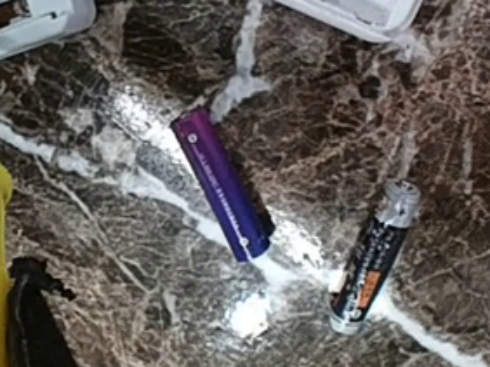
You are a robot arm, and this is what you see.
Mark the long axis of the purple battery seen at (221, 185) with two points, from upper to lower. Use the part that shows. (185, 114) and (256, 256)
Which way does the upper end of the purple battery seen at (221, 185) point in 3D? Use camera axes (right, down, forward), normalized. [-0.45, -0.87, -0.21]
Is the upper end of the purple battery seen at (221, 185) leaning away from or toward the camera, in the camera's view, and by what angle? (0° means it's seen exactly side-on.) toward by 11 degrees
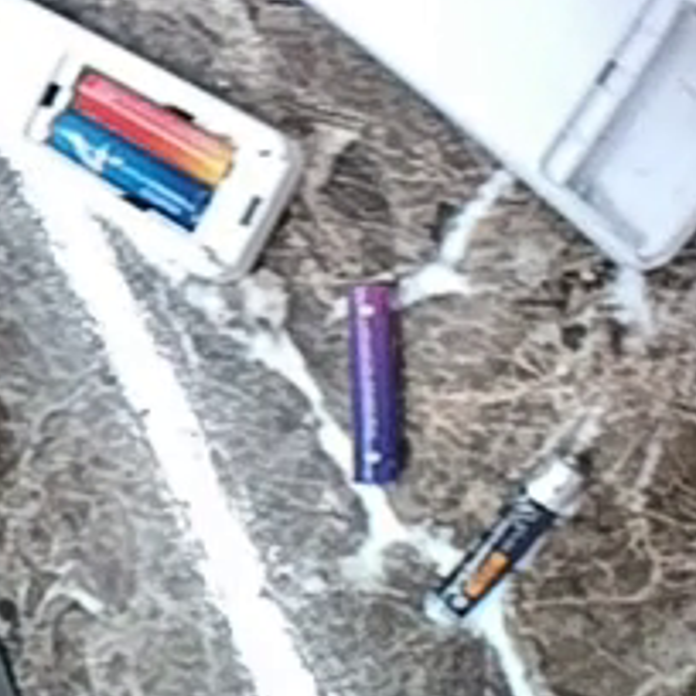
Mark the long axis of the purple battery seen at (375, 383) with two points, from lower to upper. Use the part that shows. (379, 483) and (368, 283)
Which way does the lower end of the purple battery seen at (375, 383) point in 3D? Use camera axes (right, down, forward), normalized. [0.10, 0.99, 0.02]
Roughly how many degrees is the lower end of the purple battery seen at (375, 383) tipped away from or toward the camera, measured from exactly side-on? away by 3 degrees
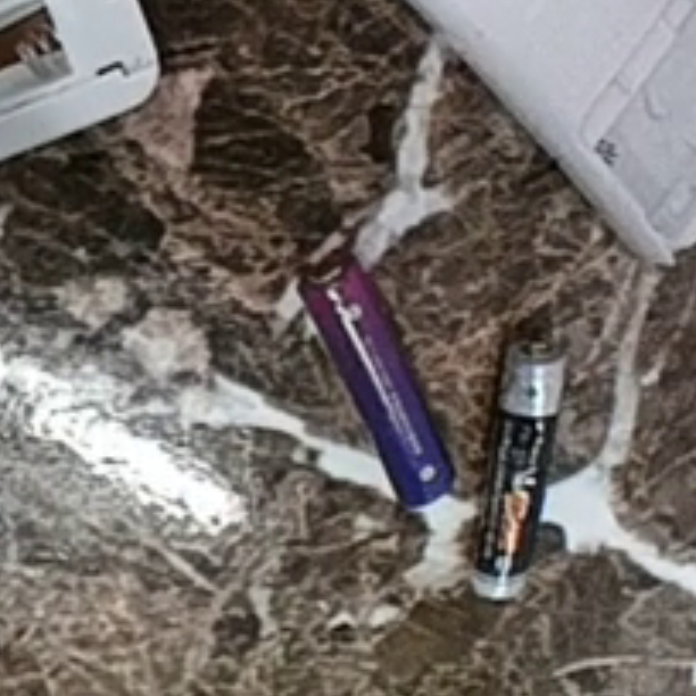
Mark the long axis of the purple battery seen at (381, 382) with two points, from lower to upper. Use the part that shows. (433, 501) and (326, 265)
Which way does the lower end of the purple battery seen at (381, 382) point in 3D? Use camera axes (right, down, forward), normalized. [0.41, 0.80, 0.44]
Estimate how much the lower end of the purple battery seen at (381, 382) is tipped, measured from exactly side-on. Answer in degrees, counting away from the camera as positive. 29
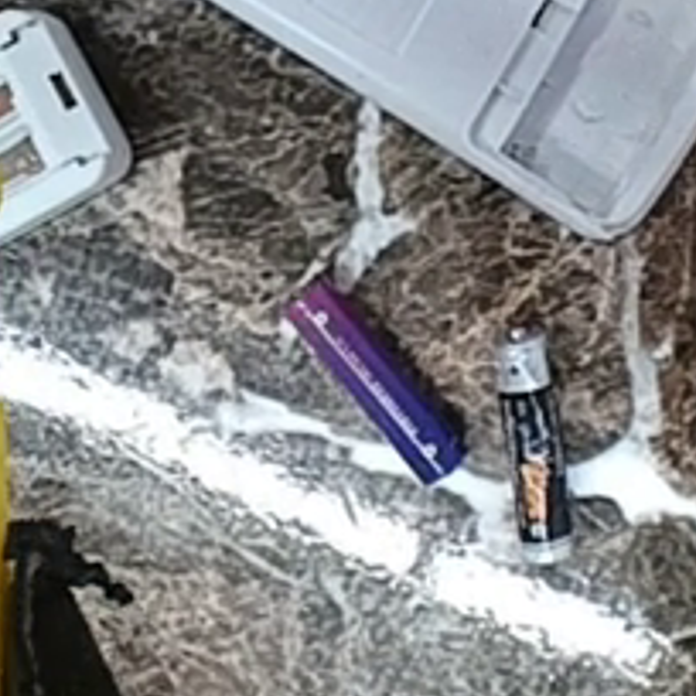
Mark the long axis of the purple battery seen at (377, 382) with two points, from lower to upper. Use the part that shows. (451, 472) and (302, 293)
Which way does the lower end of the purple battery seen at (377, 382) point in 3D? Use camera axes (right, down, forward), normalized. [0.64, 0.76, 0.10]
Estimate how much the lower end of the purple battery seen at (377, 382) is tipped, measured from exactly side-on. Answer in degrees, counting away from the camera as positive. 8
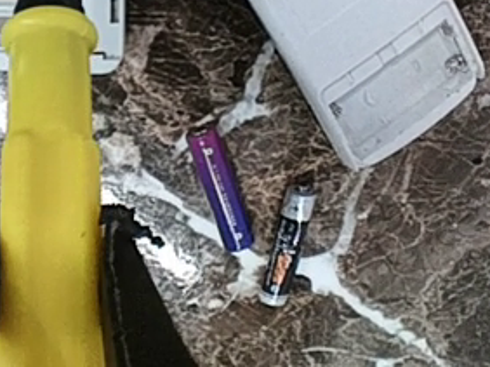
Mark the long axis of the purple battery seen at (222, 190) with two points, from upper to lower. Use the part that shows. (200, 130) and (243, 250)
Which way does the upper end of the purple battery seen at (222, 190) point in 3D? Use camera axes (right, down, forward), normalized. [-0.32, -0.87, -0.39]
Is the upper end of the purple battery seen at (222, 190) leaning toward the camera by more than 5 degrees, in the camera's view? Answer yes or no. yes
